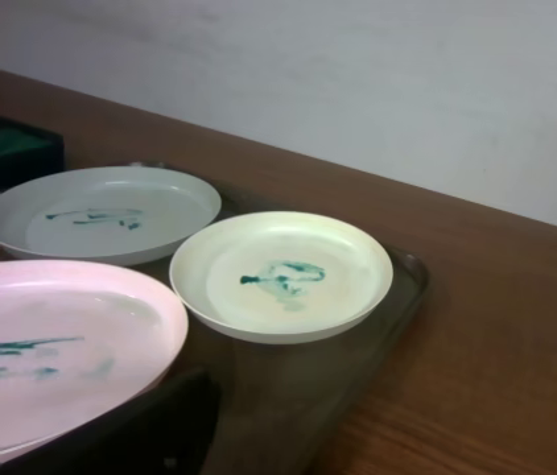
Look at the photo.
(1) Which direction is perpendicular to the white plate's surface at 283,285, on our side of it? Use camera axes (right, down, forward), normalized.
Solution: (0.02, -0.84, -0.54)
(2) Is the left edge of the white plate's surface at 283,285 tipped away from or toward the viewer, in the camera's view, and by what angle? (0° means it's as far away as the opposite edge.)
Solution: 1° toward
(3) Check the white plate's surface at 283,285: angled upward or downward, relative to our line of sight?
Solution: Up
